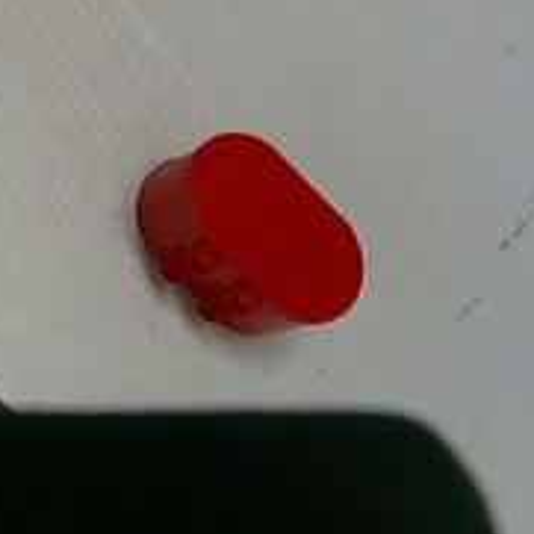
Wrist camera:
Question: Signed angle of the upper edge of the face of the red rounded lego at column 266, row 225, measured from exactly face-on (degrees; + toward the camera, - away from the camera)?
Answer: -14

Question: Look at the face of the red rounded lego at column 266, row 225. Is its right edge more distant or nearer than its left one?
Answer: more distant

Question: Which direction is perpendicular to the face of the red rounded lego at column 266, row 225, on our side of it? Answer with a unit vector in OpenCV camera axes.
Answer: x=0.53, y=-0.17, z=-0.83

